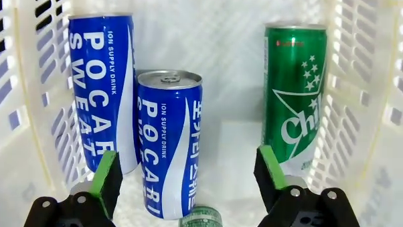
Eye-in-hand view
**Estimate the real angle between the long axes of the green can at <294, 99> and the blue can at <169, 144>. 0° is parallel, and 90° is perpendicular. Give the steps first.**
Ends: upper <296, 23>; lower <286, 174>
Axis, lower to upper (right, down, forward): (-0.07, -0.91, -0.41)
Other ends: upper <169, 70>; lower <170, 219>
Other axis, lower to upper: (0.05, -0.92, -0.39)
Result: 7°

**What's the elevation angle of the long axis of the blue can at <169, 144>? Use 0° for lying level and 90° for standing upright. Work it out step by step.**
Ends: lower <170, 219>; upper <169, 70>
Axis, upper to lower (right, down, forward): (-0.05, 0.92, 0.39)
Up: (0.06, 0.40, -0.92)
Result: 0°

